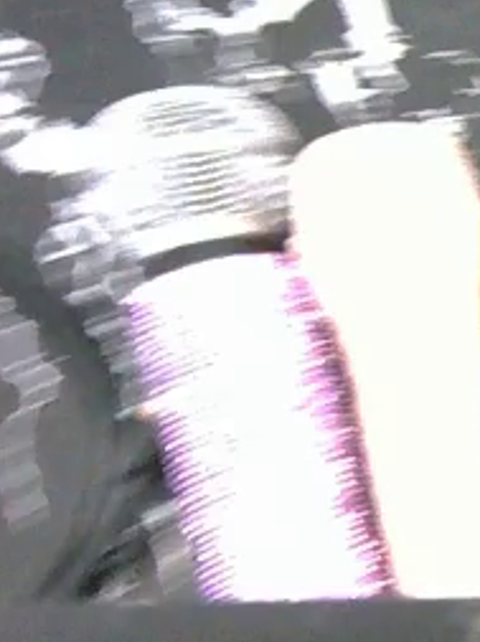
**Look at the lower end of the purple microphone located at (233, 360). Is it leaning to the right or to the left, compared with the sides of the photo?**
to the right

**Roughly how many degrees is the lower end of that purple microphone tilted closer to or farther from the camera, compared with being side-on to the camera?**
16° closer to the camera

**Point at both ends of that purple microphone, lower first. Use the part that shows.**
(304, 622) and (162, 89)

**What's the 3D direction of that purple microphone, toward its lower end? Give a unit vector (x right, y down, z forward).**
x=0.21, y=0.93, z=-0.29

